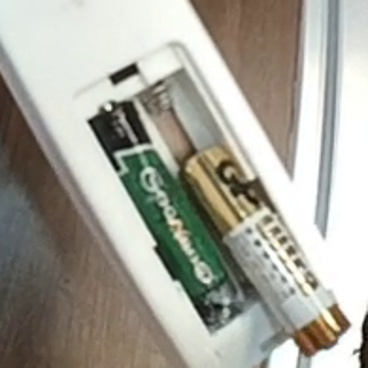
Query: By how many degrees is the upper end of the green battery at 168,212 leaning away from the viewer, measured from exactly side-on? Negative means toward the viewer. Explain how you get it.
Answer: Ends: upper 108,104; lower 229,320
Axis, lower to upper (right, down, forward): [-0.48, -0.87, -0.15]
Result: -11
